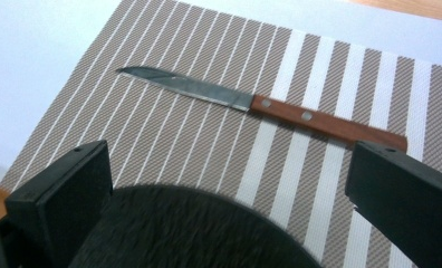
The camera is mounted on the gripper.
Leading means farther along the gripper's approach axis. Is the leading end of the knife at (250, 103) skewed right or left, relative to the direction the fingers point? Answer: left
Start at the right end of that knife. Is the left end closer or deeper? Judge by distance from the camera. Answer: deeper
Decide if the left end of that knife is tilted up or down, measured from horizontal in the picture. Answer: up
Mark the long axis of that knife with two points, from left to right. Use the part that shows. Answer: (118, 66) and (407, 148)
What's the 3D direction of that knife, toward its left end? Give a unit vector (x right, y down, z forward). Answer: x=-0.93, y=-0.31, z=0.20
